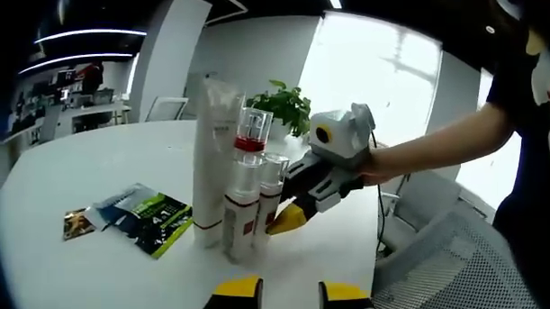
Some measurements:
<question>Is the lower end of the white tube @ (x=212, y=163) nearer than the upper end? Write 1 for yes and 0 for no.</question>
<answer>0</answer>
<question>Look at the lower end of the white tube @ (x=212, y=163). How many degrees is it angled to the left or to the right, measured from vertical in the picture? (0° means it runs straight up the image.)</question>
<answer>7° left</answer>
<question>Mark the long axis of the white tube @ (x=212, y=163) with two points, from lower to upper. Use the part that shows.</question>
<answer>(x=207, y=246) and (x=227, y=81)</answer>
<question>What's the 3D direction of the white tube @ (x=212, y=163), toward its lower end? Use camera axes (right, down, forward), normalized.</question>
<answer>(-0.22, 0.96, 0.18)</answer>
